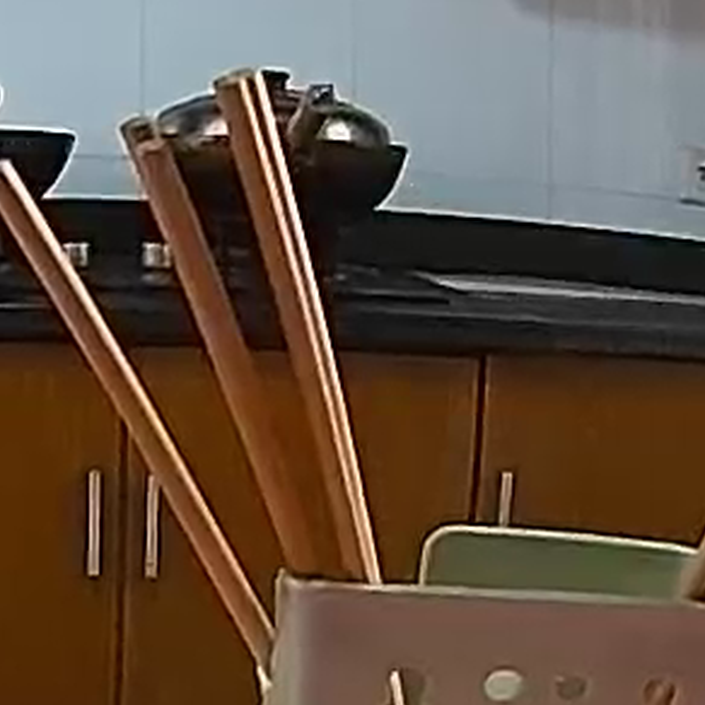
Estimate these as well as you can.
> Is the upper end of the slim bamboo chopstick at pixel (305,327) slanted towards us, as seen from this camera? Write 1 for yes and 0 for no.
1
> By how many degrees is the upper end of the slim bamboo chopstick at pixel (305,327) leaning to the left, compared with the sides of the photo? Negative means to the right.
14
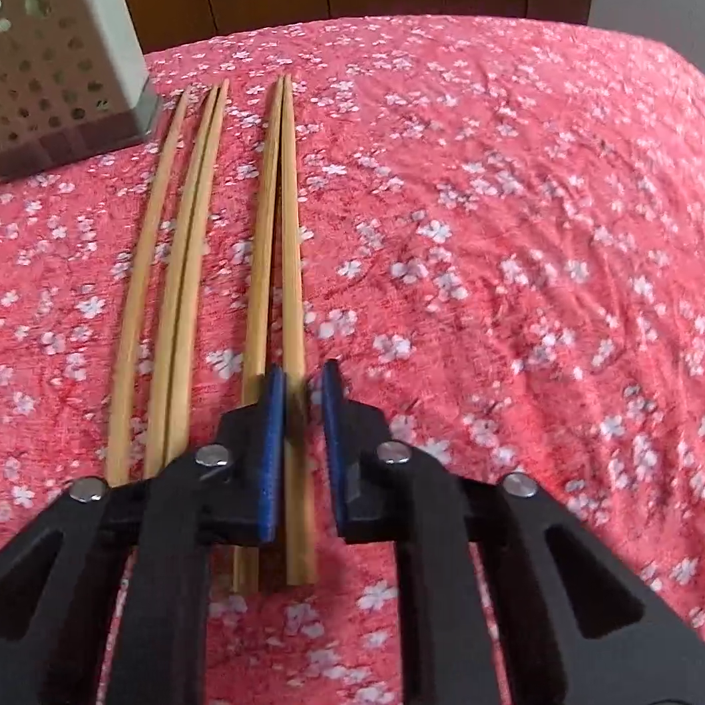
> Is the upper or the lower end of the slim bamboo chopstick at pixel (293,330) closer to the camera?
The lower end.
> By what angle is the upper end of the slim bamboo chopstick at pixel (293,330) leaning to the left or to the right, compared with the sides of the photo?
To the left by 2°.
